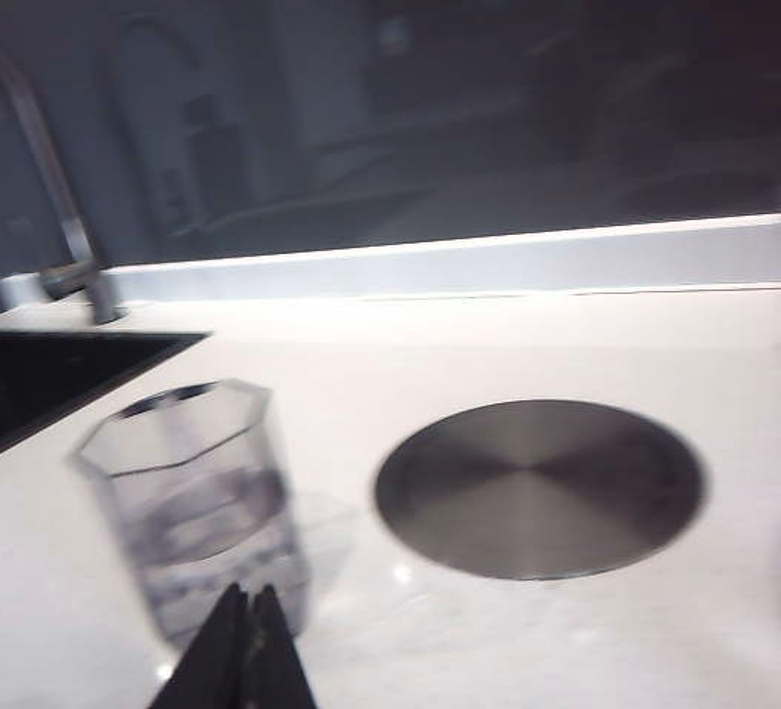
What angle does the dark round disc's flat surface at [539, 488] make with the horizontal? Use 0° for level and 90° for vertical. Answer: 0 degrees.
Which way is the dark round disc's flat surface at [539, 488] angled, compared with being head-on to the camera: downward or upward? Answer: Upward.
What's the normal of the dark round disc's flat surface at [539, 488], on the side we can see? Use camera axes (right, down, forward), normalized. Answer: [-0.17, -0.92, -0.36]
